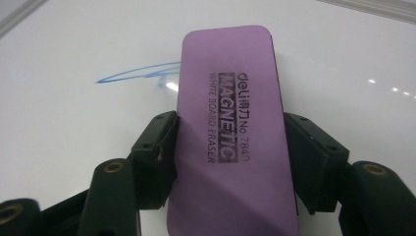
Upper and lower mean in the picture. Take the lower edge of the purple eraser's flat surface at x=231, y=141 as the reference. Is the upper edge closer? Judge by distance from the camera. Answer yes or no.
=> No
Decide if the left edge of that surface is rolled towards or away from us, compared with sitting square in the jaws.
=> Away from us
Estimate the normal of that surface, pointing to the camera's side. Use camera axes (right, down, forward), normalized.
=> (-0.13, -0.36, -0.92)
